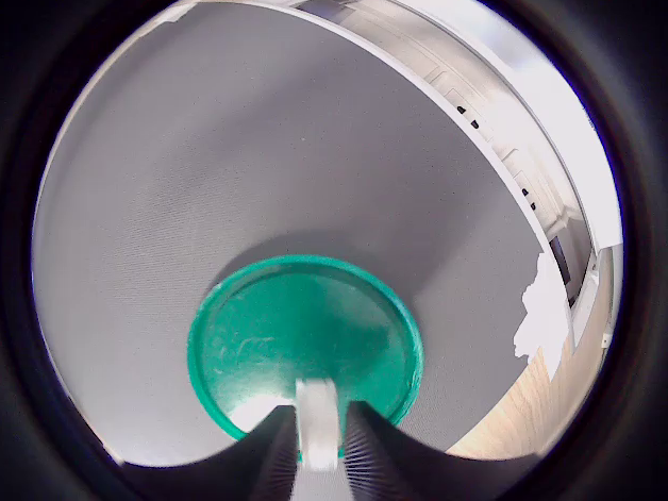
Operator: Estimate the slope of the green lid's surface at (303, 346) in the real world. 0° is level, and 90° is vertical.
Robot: 1°.
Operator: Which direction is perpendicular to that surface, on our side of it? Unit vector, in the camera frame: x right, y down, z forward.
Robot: x=0.07, y=-0.01, z=-1.00
